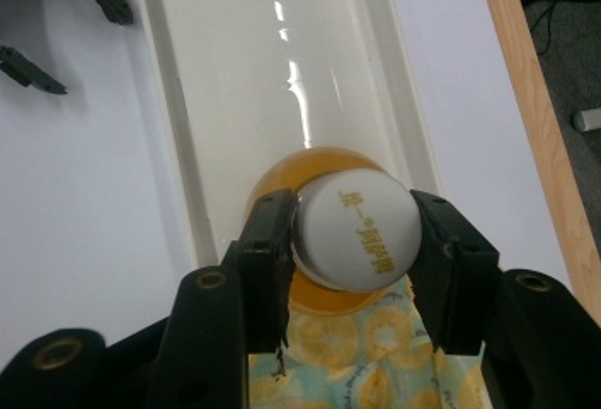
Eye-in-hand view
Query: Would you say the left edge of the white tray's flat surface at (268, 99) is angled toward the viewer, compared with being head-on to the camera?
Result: Yes
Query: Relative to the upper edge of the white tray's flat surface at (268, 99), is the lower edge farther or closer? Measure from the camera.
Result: Closer
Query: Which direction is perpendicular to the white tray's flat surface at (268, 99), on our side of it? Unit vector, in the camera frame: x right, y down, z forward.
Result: x=0.23, y=-0.10, z=-0.97
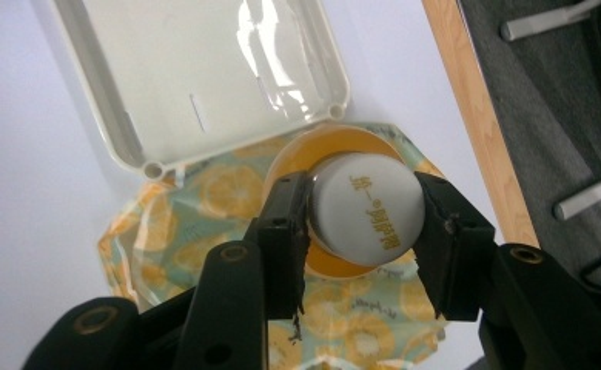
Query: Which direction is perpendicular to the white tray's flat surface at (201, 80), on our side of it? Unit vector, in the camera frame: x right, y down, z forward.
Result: x=0.26, y=-0.02, z=-0.97
